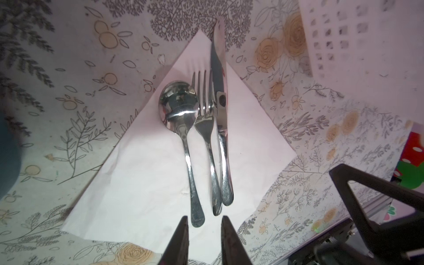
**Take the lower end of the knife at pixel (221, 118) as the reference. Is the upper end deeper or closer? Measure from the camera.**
Closer

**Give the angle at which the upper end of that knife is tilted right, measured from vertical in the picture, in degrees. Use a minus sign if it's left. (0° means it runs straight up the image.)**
-4

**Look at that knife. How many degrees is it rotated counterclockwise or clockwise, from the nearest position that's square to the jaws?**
Counterclockwise by 7°

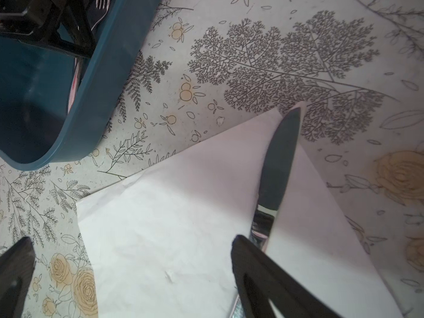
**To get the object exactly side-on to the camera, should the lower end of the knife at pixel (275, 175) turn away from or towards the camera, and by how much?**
Turn it away from the camera by 4°

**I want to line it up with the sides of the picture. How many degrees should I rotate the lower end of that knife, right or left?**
Turn it right by 15°

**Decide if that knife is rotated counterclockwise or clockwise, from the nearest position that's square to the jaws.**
Clockwise

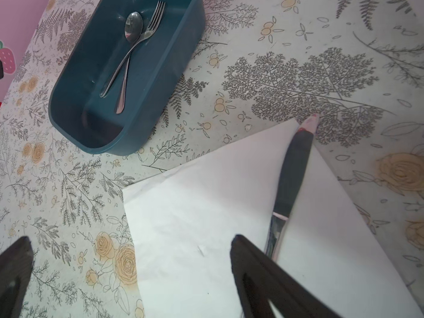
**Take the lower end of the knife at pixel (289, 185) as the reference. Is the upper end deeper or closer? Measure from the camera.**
Deeper

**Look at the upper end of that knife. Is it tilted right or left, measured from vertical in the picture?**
Right

